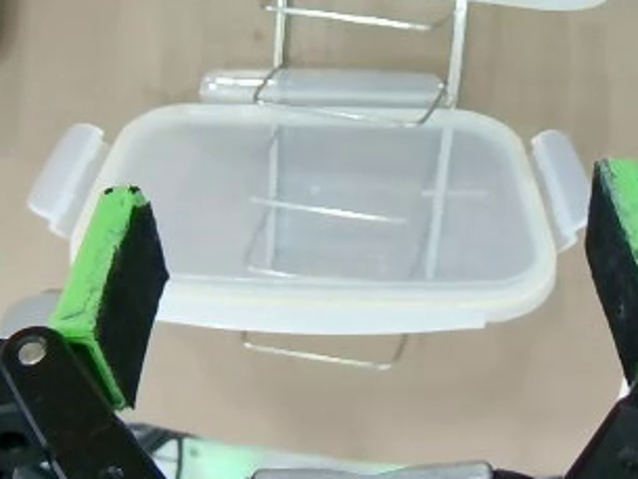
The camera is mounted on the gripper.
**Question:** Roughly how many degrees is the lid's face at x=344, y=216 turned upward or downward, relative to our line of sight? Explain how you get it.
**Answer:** Normal (right, down, forward): [0.02, -0.80, -0.60]
Result: up by 55 deg

